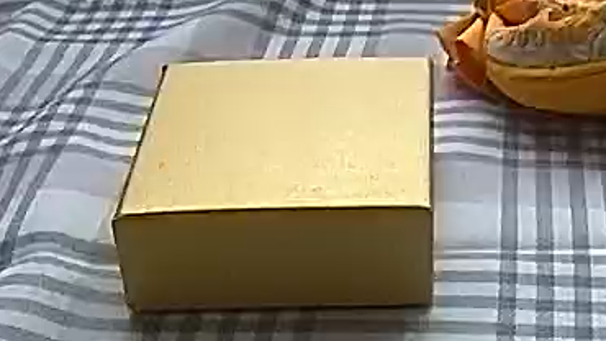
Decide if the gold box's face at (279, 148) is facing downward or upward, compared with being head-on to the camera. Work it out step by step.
Normal (right, down, forward): [-0.05, -0.82, -0.56]
Result: Up

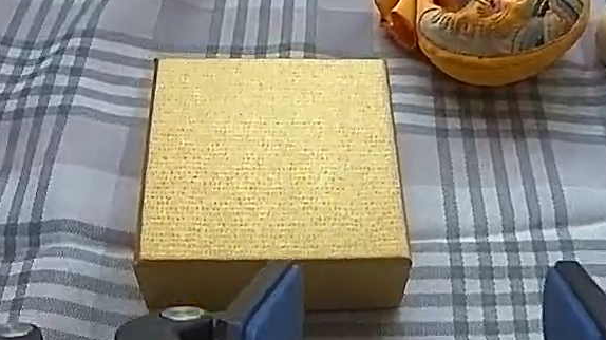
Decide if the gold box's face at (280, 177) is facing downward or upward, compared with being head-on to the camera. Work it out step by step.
Normal (right, down, forward): [0.04, -0.57, -0.82]
Result: Up

